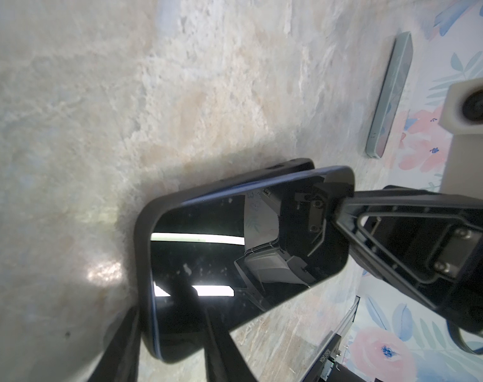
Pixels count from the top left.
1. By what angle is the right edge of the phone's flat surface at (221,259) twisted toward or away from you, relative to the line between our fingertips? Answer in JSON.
{"direction": "away", "degrees": 29}
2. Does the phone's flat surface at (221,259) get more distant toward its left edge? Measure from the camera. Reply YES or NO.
NO
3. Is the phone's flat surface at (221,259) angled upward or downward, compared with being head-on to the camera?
down
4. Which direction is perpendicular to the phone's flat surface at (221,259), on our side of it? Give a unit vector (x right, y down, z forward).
(0.73, 0.15, -0.67)
